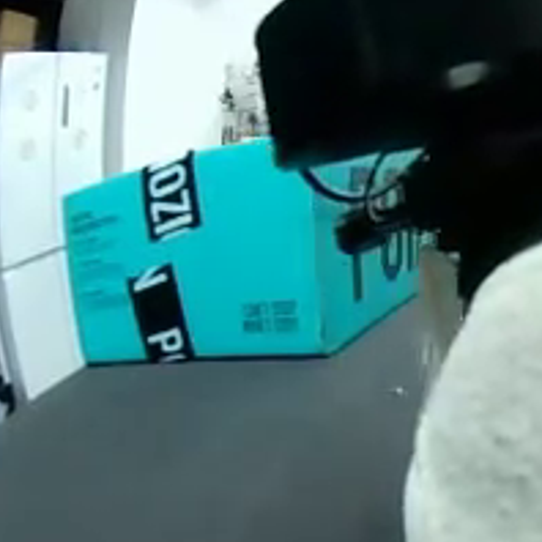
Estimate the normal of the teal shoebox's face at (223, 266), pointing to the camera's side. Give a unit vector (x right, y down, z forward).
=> x=-0.51, y=0.20, z=-0.84
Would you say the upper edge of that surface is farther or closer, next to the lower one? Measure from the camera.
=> Closer.
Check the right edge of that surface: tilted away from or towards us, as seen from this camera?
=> Towards.
